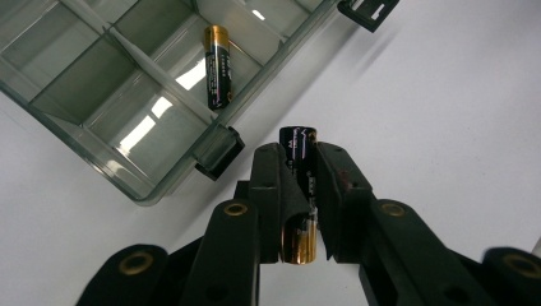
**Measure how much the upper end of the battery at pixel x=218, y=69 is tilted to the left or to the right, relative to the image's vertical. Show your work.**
Ends: upper x=215, y=26; lower x=221, y=108
Result: 4 deg left

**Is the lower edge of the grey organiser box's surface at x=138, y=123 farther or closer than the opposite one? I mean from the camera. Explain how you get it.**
Normal (right, down, forward): (0.10, -0.13, -0.99)
Result: Closer

